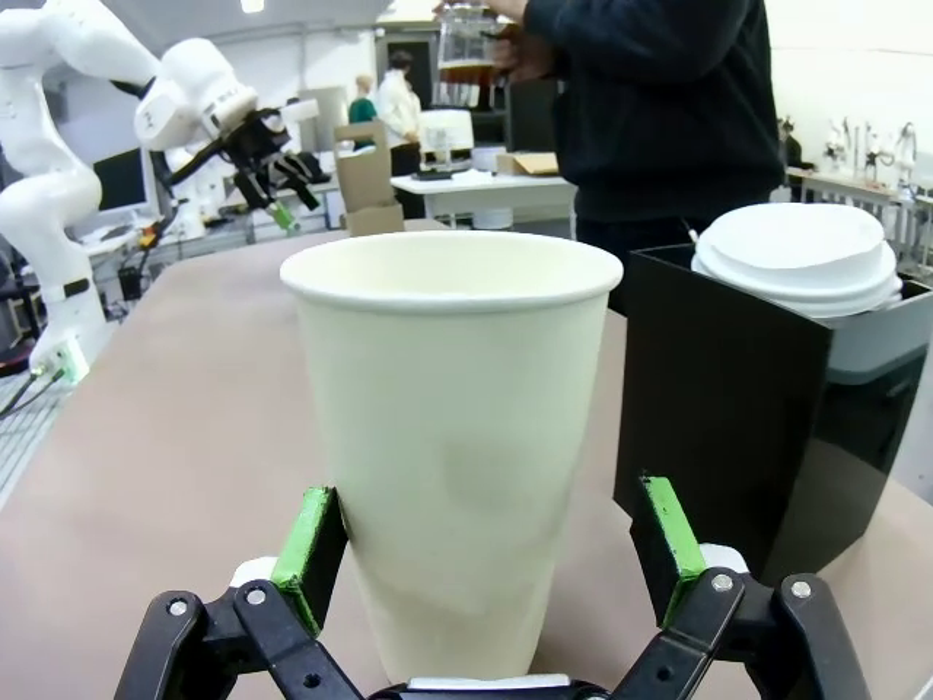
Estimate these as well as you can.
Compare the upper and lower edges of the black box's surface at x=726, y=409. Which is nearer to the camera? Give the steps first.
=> Normal (right, down, forward): x=-0.93, y=0.22, z=-0.31
Result: upper
